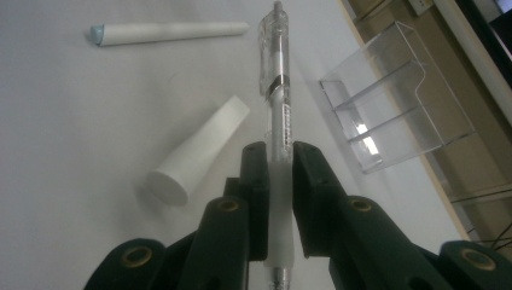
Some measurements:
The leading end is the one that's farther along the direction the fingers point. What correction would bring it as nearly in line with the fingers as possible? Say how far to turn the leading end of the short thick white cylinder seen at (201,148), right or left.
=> Turn it 23° left.
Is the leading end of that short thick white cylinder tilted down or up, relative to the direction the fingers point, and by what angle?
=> 22° up.
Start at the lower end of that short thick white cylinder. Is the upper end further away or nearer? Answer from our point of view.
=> Further away.
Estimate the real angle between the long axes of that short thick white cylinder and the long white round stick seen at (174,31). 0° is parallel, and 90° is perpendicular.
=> 20°.
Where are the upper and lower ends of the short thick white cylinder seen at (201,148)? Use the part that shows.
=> (241,100) and (159,198)
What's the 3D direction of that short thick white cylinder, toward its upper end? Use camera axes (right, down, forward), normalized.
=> (0.37, -0.60, 0.71)
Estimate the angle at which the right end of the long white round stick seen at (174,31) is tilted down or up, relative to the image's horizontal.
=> 3° up.
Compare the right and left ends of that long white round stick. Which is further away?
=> Right.
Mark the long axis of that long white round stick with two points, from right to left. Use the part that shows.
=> (248,27) and (90,35)
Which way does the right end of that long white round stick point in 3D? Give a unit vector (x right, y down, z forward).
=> (0.62, -0.35, 0.71)
